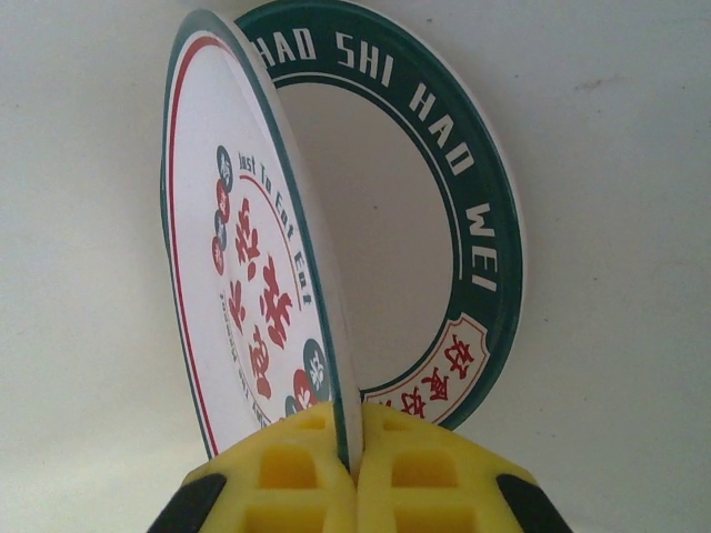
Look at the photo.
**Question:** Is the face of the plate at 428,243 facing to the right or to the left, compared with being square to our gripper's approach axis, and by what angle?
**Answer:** 36° left

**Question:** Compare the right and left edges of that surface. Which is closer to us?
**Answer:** right

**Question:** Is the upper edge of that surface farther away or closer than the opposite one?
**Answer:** closer

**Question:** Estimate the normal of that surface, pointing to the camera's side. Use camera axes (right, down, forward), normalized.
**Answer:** (-0.58, 0.24, -0.78)

